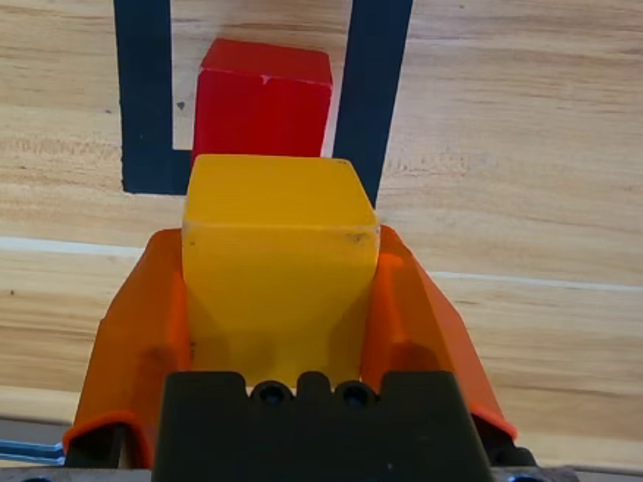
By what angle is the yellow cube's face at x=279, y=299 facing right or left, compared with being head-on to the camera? 4° right
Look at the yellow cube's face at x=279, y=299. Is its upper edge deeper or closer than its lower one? closer
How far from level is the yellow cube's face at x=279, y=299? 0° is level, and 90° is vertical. 6°
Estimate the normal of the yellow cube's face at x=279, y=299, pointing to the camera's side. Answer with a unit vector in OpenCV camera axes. x=0.12, y=0.47, z=-0.87
